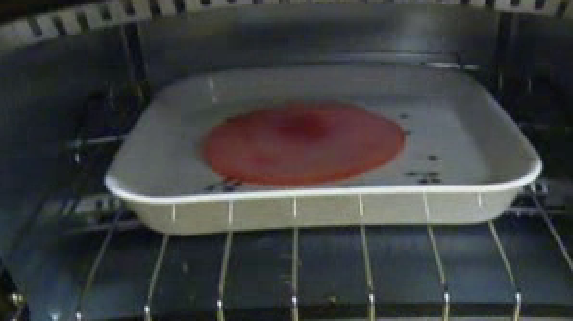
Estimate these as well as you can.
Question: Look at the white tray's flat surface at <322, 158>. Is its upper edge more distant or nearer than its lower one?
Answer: more distant

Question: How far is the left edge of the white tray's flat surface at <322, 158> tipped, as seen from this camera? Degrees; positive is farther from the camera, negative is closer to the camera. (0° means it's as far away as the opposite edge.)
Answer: 7

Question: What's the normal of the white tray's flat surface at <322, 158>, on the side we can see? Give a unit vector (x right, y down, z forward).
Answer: x=-0.10, y=-0.87, z=-0.48

